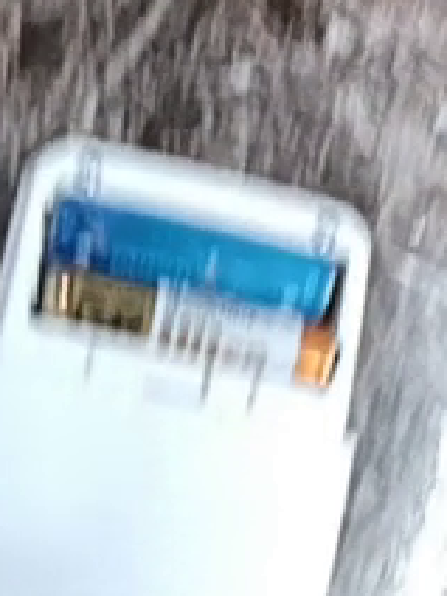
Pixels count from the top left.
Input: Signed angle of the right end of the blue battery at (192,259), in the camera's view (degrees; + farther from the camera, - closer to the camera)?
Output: 5
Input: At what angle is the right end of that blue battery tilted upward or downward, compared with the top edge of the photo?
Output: 12 degrees down
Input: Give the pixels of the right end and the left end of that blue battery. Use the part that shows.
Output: (335,292) and (48,230)
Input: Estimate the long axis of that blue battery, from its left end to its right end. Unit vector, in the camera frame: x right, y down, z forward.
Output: (0.97, 0.21, 0.13)
